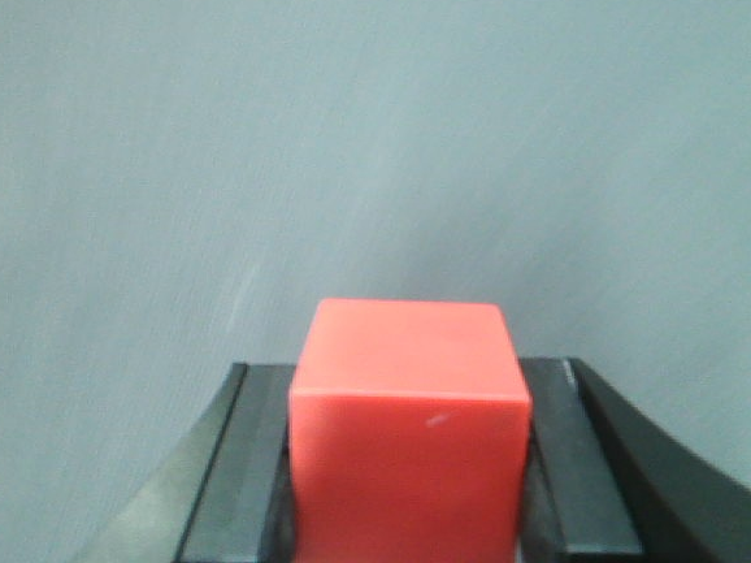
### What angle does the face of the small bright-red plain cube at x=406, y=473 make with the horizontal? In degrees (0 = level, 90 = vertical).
45°

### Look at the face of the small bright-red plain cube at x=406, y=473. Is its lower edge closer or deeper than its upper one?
deeper

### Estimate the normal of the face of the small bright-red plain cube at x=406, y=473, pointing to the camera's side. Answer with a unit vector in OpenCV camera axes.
x=-0.01, y=0.42, z=-0.91

